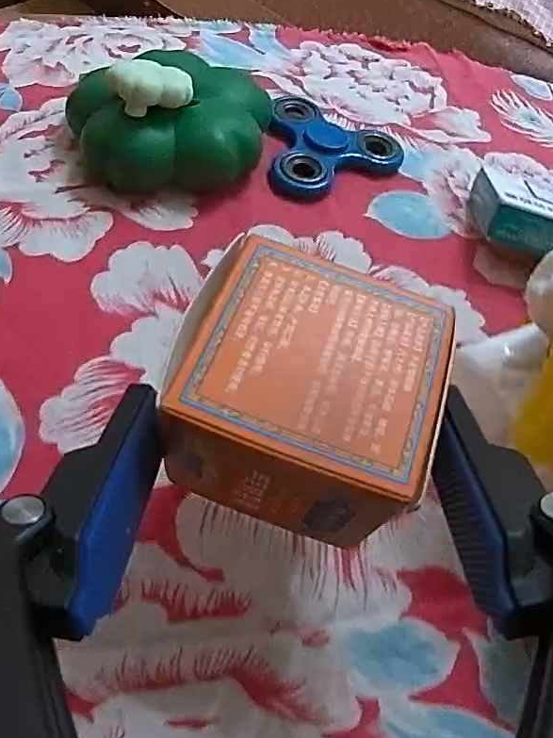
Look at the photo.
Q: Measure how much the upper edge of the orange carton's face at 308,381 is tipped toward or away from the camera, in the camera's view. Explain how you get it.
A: Normal (right, down, forward): [0.11, -0.46, -0.88]
Result: away by 27°
